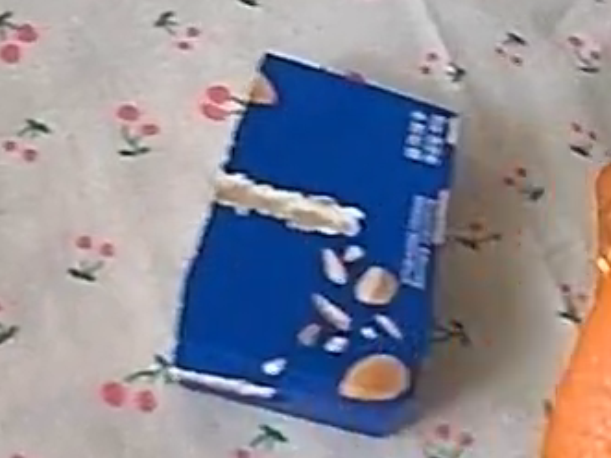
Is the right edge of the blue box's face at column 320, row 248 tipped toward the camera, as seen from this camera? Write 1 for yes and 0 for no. 0
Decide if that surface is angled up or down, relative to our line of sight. Up.
